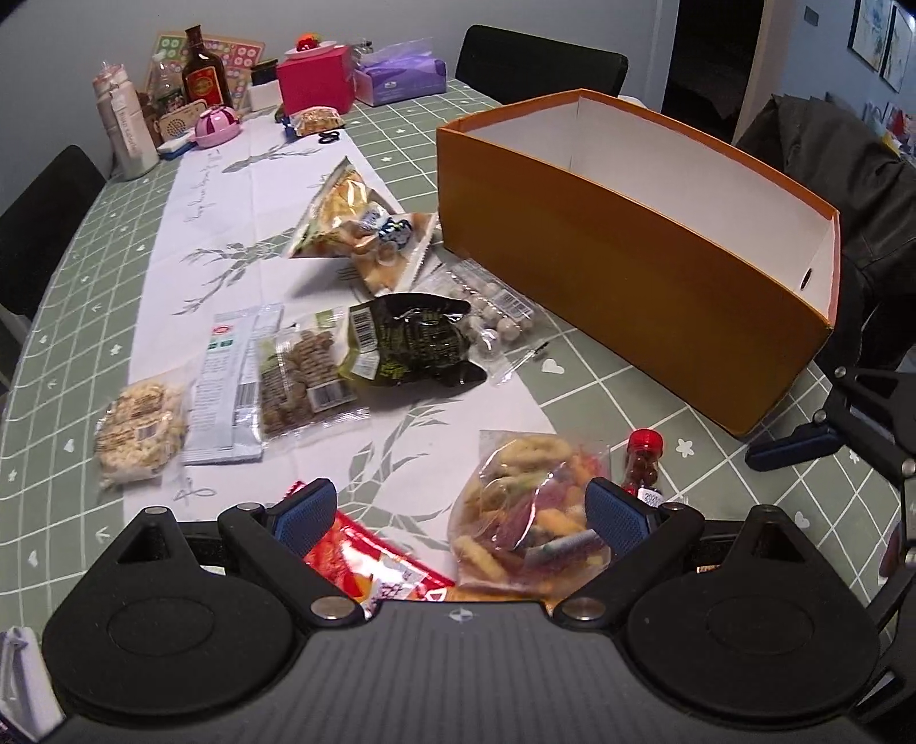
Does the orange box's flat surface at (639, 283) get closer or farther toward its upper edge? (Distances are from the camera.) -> closer
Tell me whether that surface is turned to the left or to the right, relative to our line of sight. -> left
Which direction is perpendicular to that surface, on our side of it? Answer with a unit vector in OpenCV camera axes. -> (-0.69, 0.57, -0.43)
